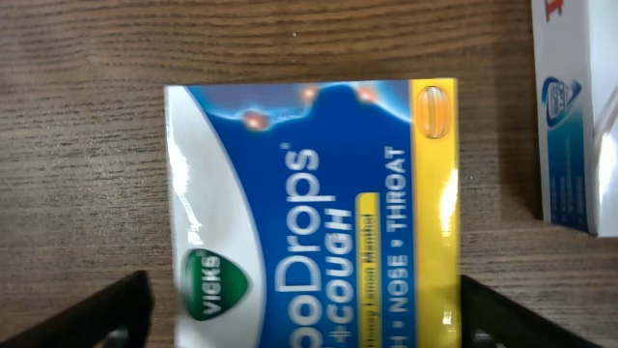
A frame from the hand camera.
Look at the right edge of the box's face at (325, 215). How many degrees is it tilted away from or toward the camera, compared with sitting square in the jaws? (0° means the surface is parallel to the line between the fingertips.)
2° toward
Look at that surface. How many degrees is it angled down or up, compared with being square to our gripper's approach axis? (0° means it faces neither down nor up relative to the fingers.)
25° up
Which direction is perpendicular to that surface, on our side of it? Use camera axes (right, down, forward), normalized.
[-0.03, -0.01, -1.00]
